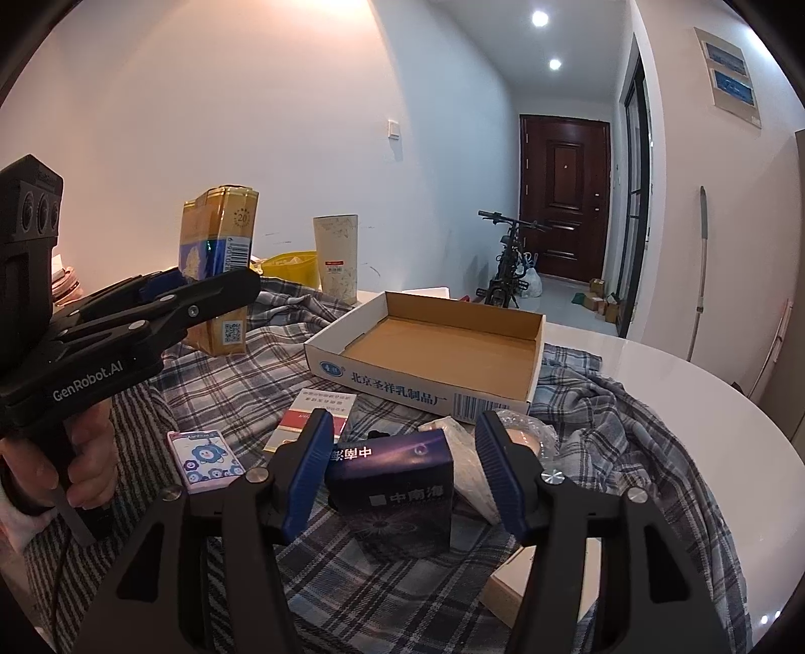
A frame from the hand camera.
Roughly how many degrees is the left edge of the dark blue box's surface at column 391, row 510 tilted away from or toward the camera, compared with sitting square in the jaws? 6° toward.
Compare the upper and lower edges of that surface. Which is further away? Lower.
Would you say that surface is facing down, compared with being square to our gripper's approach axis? Yes.
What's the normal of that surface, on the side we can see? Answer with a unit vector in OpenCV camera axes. x=0.11, y=0.44, z=-0.89
